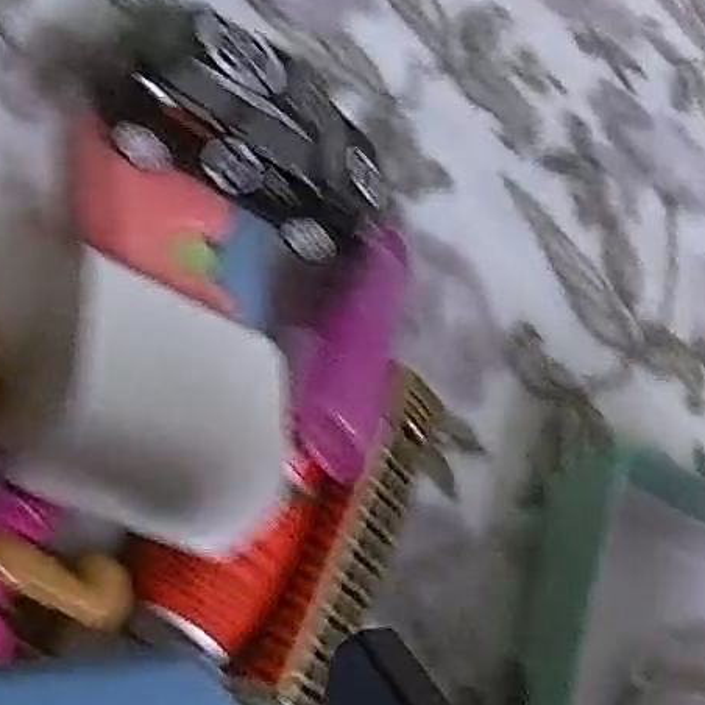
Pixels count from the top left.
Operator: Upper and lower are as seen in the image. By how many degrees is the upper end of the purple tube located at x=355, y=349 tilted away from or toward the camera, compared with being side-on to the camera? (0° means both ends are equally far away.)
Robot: Away from the camera by 53°.
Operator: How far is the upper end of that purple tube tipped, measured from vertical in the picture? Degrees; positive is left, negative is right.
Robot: -15
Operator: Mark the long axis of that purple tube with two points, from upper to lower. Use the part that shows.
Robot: x=387, y=220 and x=319, y=477
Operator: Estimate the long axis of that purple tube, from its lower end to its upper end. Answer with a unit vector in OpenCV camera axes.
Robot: x=0.17, y=-0.60, z=0.78
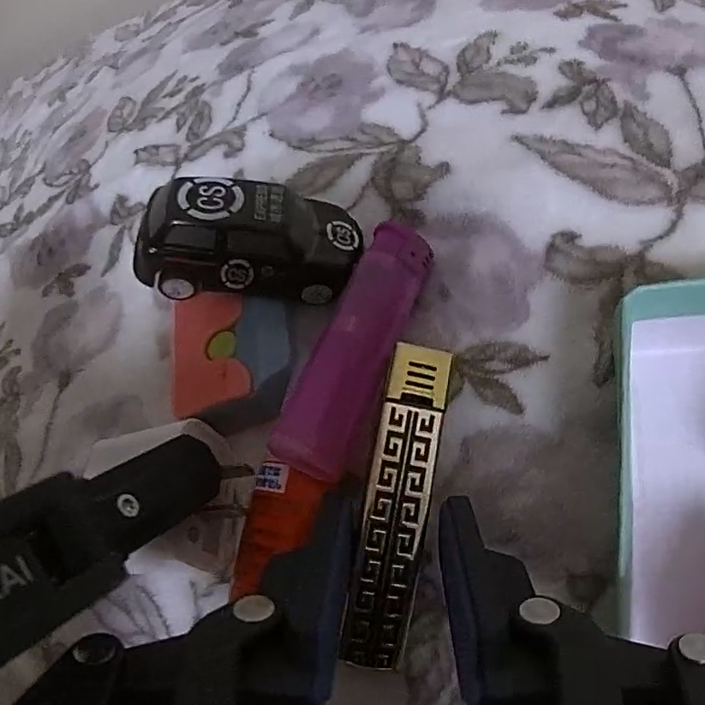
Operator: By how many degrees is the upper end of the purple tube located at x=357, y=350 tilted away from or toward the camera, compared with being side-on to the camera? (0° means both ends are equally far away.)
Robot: Away from the camera by 31°.
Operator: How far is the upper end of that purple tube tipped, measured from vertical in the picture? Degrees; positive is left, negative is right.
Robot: -24
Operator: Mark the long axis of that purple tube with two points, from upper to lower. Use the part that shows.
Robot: x=412, y=229 and x=303, y=472
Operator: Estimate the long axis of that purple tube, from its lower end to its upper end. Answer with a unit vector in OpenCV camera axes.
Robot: x=0.36, y=-0.80, z=0.48
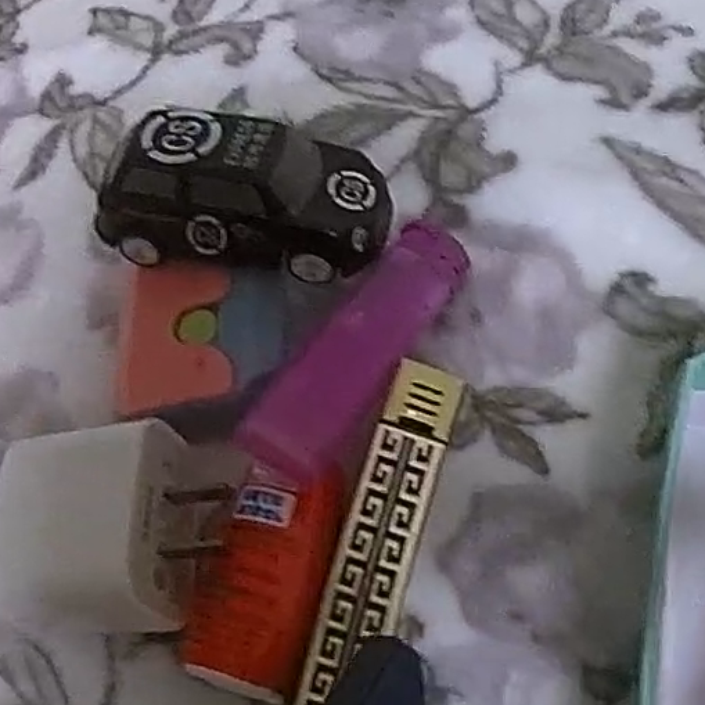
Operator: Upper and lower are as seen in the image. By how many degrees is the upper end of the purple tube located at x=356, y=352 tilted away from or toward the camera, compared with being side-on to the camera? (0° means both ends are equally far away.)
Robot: Away from the camera by 41°.
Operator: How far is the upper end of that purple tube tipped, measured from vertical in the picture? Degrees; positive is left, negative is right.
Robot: -39
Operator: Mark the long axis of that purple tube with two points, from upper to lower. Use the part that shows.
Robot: x=453, y=236 and x=264, y=471
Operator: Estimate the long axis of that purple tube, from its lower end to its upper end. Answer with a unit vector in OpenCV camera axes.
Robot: x=0.49, y=-0.59, z=0.64
